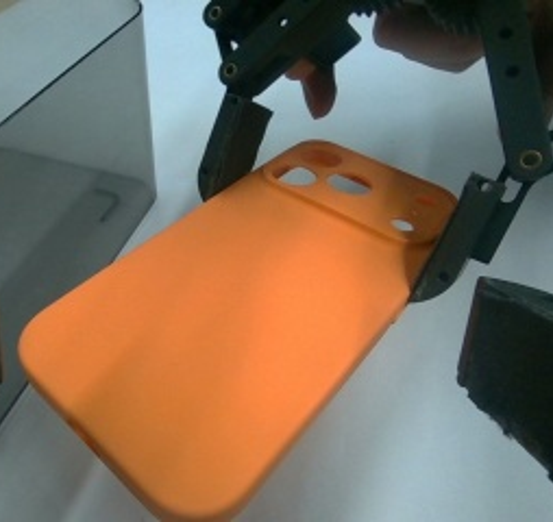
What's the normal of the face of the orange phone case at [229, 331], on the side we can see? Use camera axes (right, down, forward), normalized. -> (0.11, -0.71, -0.69)
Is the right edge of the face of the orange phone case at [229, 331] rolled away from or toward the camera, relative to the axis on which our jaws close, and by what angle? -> 1 degree toward
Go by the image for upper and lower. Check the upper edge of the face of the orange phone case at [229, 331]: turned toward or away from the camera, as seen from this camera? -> Away
